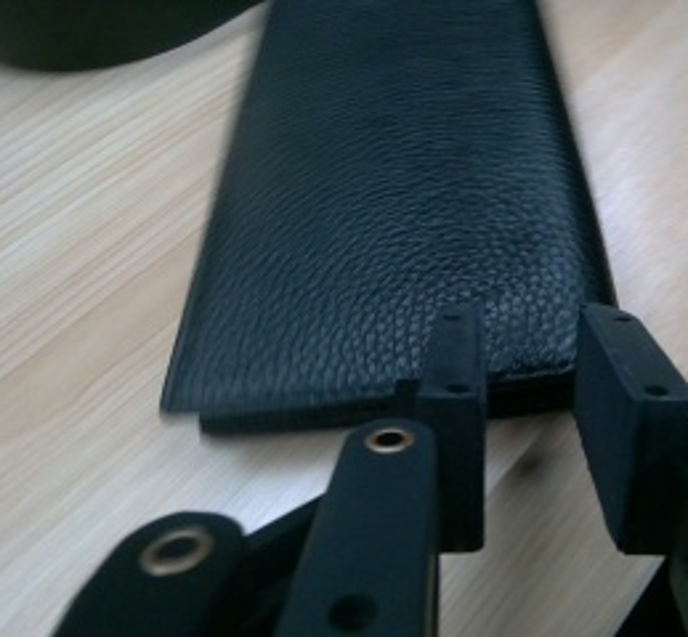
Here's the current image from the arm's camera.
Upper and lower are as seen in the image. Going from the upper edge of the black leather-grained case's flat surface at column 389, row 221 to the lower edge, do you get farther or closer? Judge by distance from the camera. Closer
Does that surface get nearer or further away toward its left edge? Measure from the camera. Further away
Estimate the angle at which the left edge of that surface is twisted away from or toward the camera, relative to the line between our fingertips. Away by 5°
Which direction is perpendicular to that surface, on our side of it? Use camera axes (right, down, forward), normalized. x=-0.28, y=-0.49, z=-0.82
